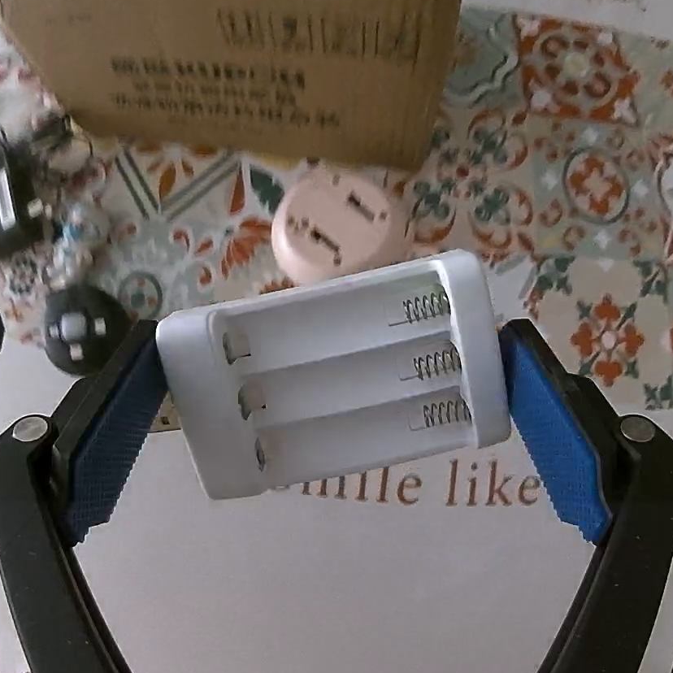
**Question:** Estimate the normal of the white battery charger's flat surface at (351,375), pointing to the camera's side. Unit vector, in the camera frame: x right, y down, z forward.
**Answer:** x=0.00, y=0.20, z=-0.98

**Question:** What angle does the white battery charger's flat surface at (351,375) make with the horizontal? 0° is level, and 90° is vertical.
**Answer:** 21°

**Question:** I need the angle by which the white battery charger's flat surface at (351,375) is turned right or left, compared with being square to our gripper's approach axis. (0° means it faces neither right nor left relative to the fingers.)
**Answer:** 1° left

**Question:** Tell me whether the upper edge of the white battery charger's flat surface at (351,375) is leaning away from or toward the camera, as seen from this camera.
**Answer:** toward

